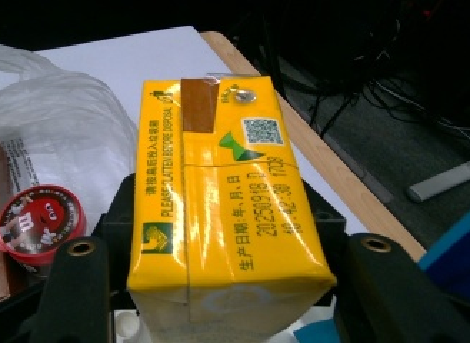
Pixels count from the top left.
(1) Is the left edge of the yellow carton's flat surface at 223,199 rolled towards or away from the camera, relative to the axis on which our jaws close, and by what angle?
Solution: 4° away
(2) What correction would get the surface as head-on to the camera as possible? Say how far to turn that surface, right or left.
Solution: turn it 3° left
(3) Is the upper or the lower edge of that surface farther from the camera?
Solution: upper
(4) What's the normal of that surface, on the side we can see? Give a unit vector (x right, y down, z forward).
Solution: [0.08, -0.50, -0.86]
